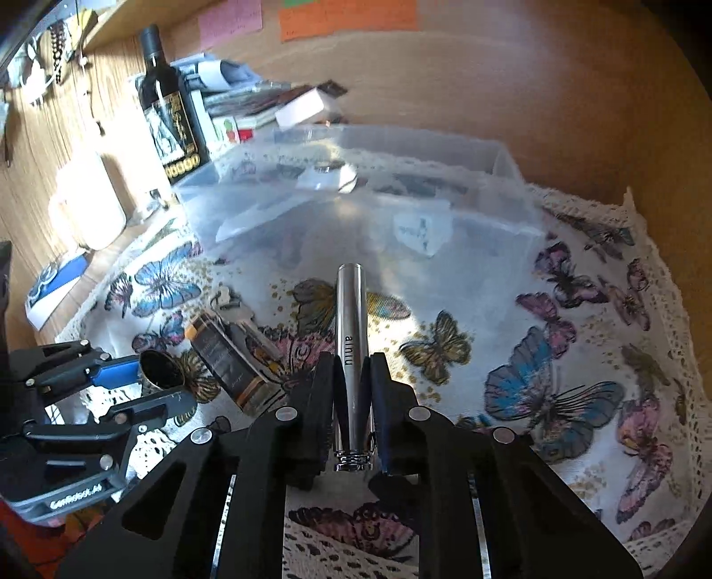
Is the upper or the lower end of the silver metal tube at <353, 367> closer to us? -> lower
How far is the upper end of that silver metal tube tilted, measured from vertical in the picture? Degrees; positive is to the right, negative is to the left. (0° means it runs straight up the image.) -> -2
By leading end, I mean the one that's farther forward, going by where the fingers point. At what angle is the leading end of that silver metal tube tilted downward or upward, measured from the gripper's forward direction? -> 40° up
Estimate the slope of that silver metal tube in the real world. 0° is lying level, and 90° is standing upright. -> 6°
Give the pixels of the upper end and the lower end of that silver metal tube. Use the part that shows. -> <348, 263> and <357, 470>
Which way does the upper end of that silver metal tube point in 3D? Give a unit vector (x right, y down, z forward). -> x=-0.05, y=-0.80, z=0.59
